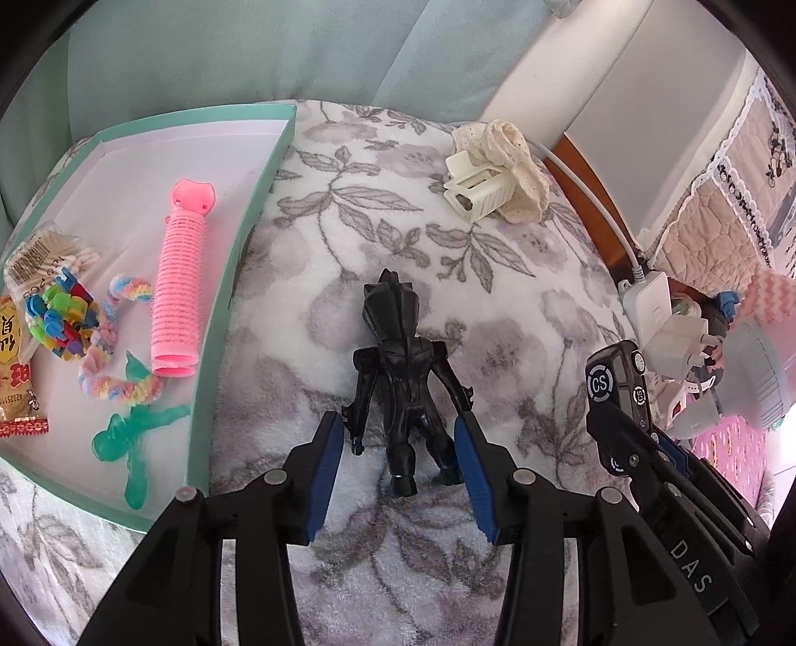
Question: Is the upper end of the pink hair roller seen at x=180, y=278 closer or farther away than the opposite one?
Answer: Farther away

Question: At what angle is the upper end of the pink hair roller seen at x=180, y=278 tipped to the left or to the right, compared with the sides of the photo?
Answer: 5 degrees to the right

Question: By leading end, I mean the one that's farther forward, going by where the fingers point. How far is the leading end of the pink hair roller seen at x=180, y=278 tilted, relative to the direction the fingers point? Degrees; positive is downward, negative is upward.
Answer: -53

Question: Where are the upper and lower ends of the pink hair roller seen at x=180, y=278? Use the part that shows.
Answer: x=196, y=180 and x=179, y=377

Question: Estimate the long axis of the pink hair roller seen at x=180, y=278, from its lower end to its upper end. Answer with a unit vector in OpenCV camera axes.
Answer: x=-0.31, y=-0.86, z=0.39

